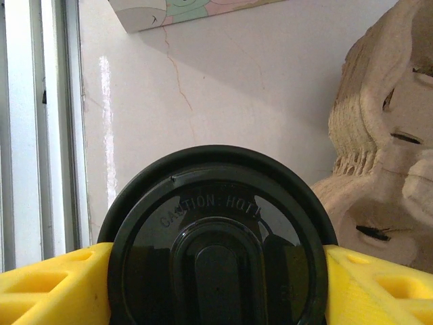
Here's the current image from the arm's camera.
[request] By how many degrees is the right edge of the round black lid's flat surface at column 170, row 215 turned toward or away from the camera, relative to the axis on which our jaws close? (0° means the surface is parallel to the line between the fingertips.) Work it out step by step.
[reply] Normal (right, down, forward): (0.00, -0.08, -1.00)
Line between the fingertips: (1.00, 0.01, 0.00)
Result: 0°
